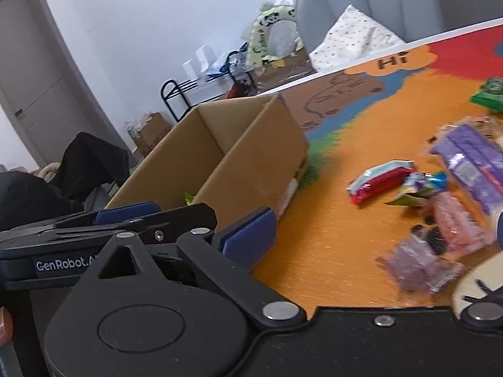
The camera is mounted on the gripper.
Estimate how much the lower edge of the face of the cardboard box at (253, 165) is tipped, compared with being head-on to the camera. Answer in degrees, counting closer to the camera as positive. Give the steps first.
Normal (right, down, forward): (0.65, -0.04, -0.76)
Result: 6
